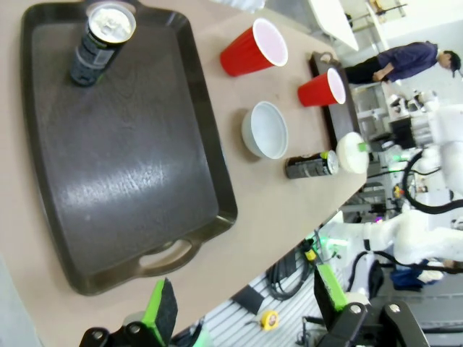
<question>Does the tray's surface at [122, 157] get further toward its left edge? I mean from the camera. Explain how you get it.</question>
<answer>Normal (right, down, forward): (0.70, -0.11, -0.71)
Result: no</answer>
